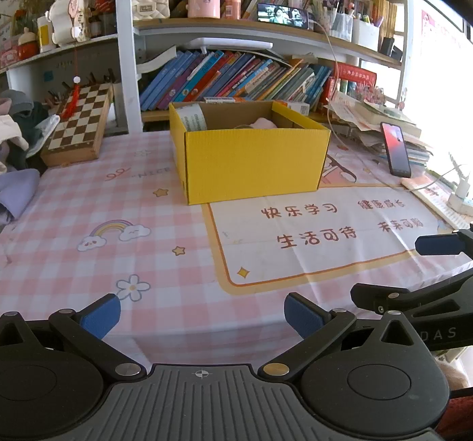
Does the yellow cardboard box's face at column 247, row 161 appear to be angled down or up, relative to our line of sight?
Down
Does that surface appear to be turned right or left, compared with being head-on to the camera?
Right
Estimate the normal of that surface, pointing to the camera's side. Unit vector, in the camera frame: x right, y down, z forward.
x=0.31, y=0.62, z=-0.73
